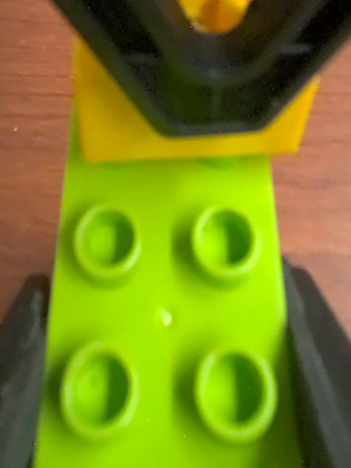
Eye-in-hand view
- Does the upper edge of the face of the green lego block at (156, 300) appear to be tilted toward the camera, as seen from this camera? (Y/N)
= N
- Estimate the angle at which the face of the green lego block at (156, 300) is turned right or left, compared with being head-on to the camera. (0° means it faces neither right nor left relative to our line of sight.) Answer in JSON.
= {"direction": "left", "degrees": 3}
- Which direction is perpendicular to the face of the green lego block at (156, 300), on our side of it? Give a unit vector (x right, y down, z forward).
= (-0.03, -0.23, -0.97)
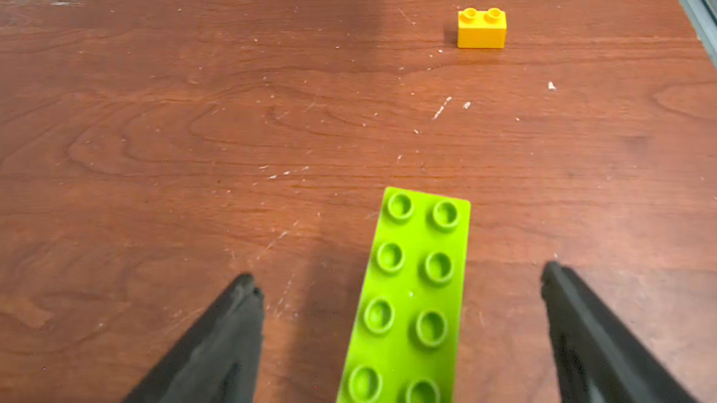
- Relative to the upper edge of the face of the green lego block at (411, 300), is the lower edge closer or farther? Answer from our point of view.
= closer
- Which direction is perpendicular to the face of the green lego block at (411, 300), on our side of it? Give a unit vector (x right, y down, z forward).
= (-0.23, -0.45, -0.86)
